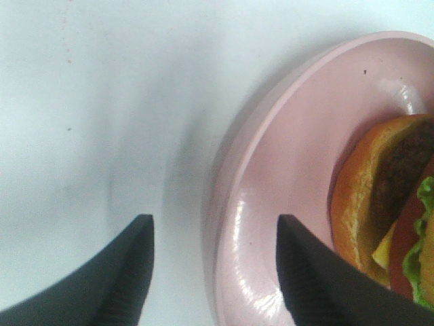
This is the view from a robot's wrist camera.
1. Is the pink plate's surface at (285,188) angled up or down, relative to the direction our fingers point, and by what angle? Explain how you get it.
Normal (right, down, forward): [0.47, 0.21, -0.86]
Fingers: [-0.02, -0.39, 0.92]
Result: 9° up.
